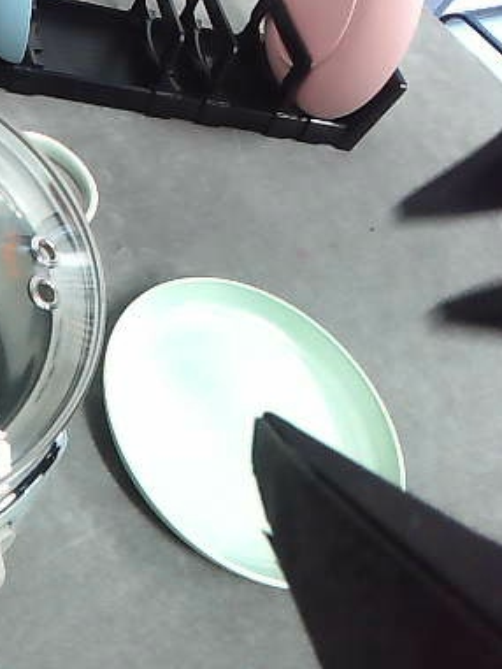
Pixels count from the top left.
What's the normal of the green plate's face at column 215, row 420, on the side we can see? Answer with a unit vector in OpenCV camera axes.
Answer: [0.51, -0.53, -0.68]
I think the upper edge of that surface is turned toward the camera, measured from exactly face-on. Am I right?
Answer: No.
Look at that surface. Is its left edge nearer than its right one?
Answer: Yes.
